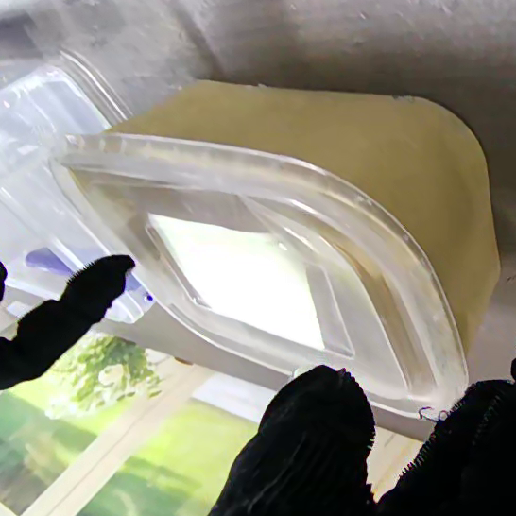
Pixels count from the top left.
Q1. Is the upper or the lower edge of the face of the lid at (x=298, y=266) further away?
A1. lower

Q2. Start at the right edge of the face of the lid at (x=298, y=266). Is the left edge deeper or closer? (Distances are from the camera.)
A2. deeper

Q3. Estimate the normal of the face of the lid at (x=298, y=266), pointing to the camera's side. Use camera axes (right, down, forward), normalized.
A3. x=-0.63, y=0.66, z=-0.41

